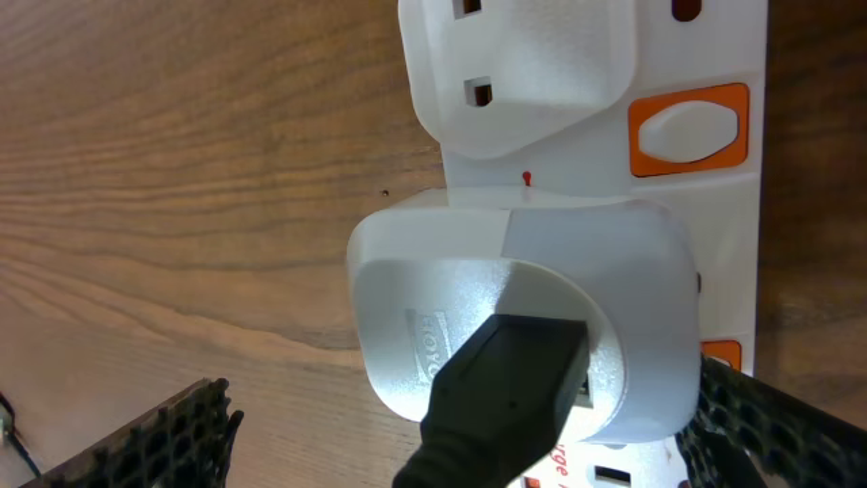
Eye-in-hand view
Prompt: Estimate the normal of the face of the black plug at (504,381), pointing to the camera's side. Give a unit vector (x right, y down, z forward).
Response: (-0.07, -0.95, -0.32)

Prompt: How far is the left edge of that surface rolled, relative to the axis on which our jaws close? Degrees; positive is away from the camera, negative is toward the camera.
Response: 4

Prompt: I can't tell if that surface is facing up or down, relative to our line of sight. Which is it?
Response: up

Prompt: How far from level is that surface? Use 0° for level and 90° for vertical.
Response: 90 deg

